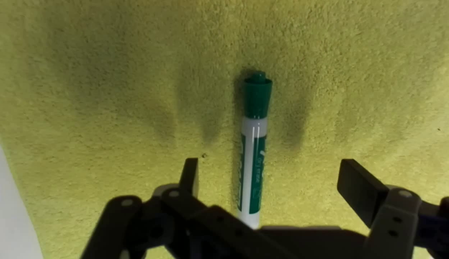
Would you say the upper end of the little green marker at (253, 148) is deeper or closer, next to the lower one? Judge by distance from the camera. Closer
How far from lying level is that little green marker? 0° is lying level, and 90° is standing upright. 3°
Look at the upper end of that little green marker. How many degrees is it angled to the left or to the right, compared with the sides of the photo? 5° right
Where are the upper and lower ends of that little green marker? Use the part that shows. (259, 71) and (247, 227)
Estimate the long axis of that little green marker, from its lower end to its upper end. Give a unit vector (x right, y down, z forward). [0.03, -0.92, -0.39]
